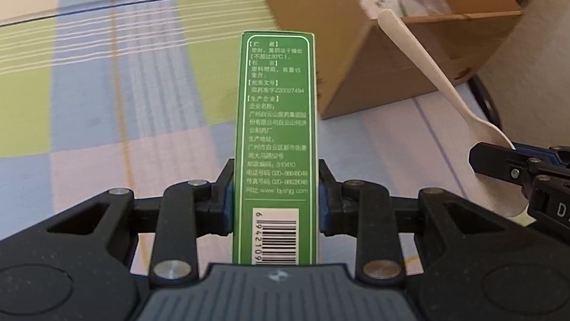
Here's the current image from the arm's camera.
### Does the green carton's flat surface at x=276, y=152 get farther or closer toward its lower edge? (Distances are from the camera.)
Closer

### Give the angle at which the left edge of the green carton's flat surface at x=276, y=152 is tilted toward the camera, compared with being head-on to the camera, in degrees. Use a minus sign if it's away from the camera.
2

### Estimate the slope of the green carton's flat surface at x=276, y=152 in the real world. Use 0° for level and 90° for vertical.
16 deg

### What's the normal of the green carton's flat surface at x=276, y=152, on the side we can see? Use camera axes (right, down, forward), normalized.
x=0.05, y=-0.17, z=-0.98

